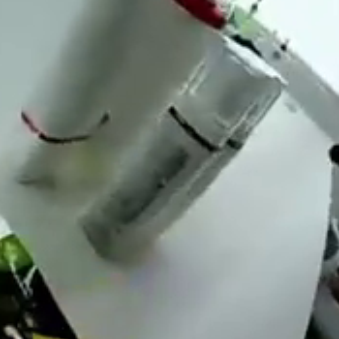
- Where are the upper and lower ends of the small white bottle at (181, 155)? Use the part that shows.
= (260, 57) and (93, 246)
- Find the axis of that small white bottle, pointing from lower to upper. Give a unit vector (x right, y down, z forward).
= (0.66, -0.68, -0.31)
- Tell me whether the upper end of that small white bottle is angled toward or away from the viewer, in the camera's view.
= toward the viewer
